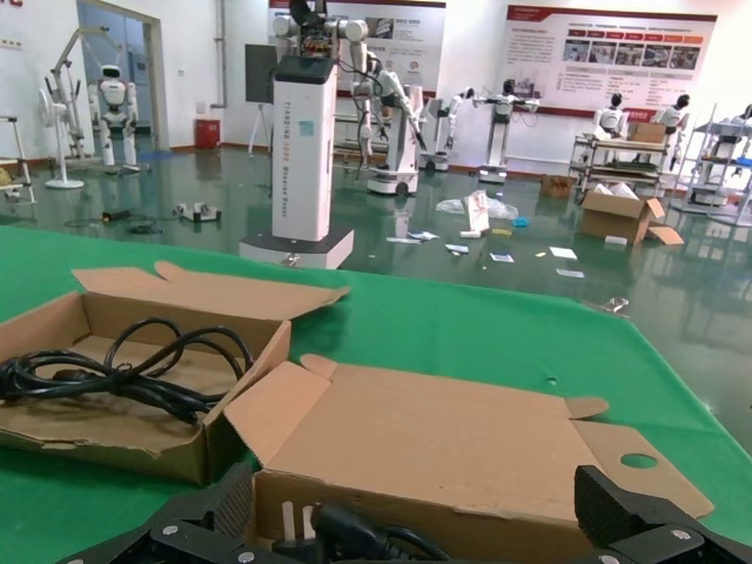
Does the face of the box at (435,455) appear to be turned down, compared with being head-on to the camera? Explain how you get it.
Normal (right, down, forward): x=0.10, y=-0.98, z=-0.15
Result: no
